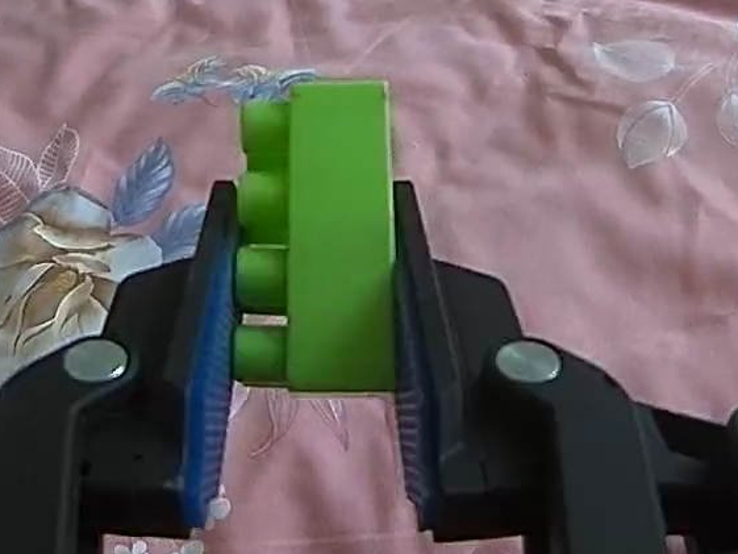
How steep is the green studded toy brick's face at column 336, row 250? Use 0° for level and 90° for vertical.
29 degrees
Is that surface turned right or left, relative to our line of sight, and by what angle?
4 degrees right
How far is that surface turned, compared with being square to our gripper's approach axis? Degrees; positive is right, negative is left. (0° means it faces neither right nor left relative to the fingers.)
3
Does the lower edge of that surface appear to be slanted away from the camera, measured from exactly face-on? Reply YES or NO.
NO
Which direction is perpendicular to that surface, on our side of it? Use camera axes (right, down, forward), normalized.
(0.11, -0.15, -0.98)
